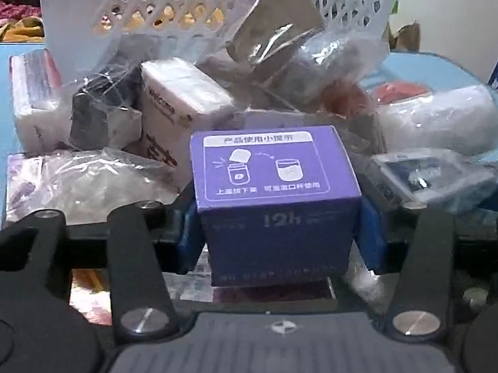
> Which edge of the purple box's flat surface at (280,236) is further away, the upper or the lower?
lower
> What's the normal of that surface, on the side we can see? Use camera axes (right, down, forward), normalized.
(0.03, 0.65, -0.76)
